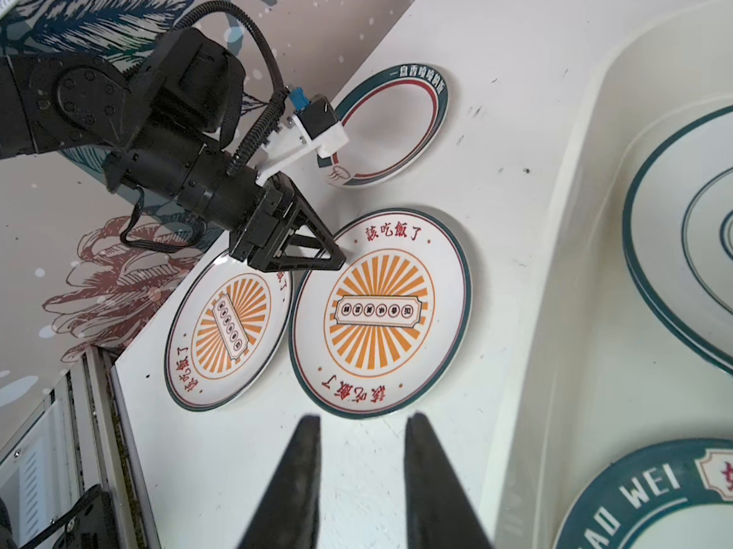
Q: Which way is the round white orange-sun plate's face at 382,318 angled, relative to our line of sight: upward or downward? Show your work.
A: Normal (right, down, forward): x=-0.50, y=-0.44, z=-0.75
Result: up
